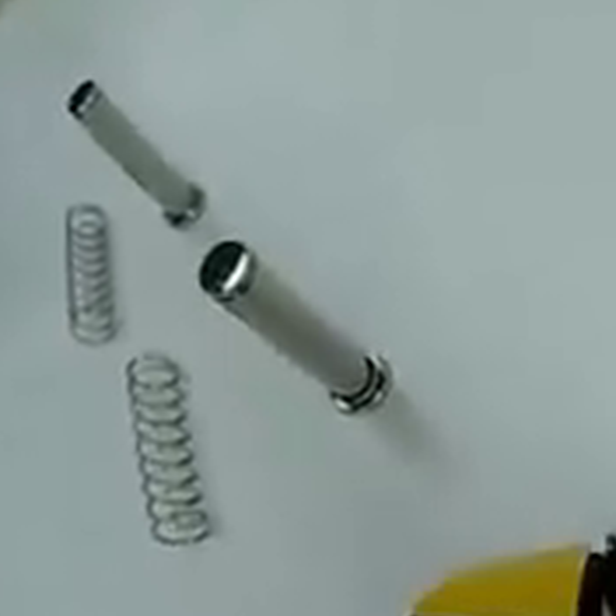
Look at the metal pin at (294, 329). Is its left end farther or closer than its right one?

Closer

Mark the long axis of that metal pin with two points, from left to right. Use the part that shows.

(208, 252) and (382, 401)

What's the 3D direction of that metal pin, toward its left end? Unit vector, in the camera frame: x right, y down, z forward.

(-0.50, -0.45, -0.74)

